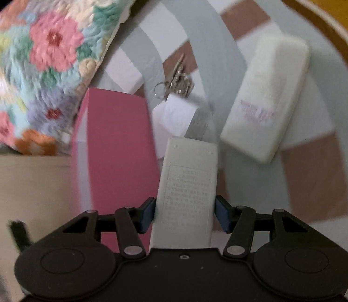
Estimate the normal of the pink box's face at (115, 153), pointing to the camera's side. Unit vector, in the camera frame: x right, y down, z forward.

(0.60, -0.39, -0.70)

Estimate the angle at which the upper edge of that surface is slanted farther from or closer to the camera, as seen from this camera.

Farther from the camera by 24 degrees

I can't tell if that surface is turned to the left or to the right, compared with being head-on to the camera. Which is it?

To the right

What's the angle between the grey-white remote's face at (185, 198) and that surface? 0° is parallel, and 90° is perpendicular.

39 degrees

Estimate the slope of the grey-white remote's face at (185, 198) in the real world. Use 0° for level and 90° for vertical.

51 degrees

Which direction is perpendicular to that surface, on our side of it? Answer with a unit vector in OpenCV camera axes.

(-0.02, -0.37, -0.93)

